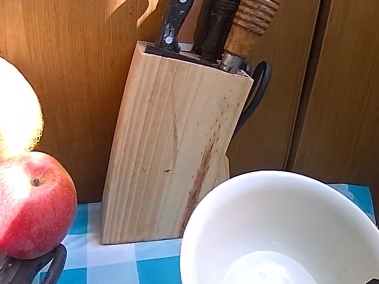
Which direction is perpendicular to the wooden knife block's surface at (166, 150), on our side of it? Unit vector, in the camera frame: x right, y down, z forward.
[0.18, 0.45, -0.88]

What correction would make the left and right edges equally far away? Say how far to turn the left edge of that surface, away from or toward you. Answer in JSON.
{"turn": "away", "degrees": 8}

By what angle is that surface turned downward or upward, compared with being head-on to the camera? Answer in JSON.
{"direction": "down", "degrees": 28}

